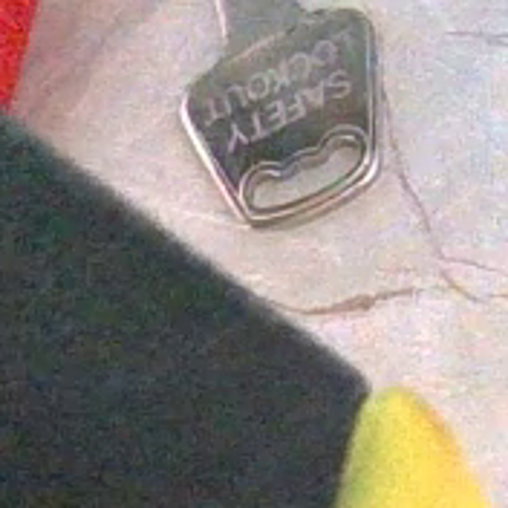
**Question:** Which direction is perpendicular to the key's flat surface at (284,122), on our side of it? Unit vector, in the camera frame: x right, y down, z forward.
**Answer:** x=-0.24, y=-0.22, z=-0.95

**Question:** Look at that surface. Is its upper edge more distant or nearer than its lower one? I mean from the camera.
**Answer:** more distant

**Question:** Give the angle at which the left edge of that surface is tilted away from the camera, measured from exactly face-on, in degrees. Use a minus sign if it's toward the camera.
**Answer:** 13

